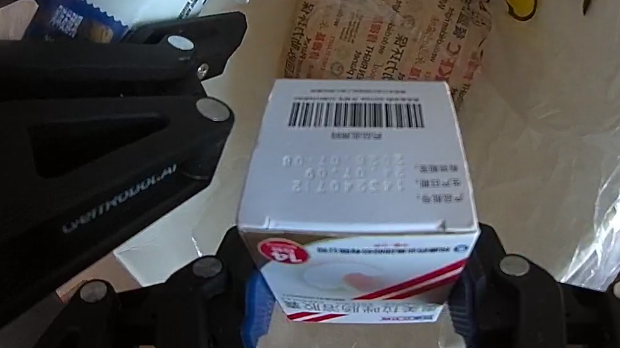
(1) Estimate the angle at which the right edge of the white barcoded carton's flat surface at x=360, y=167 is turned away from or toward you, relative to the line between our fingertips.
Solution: Toward me by 1 degree.
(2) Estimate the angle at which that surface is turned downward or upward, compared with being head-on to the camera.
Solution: Upward by 30 degrees.
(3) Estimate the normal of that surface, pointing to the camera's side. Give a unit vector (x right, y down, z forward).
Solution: (-0.12, -0.49, -0.86)
